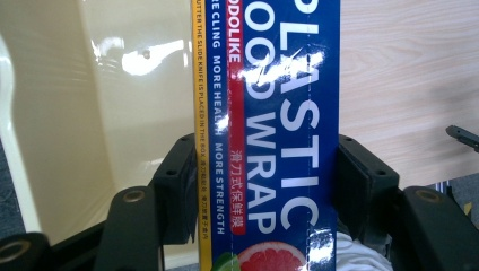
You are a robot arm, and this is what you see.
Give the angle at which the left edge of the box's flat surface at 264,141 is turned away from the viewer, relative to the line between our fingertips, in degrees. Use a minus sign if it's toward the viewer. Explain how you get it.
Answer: Normal (right, down, forward): [0.09, 0.06, -0.99]
Line between the fingertips: [1.00, 0.01, 0.00]
Result: -5
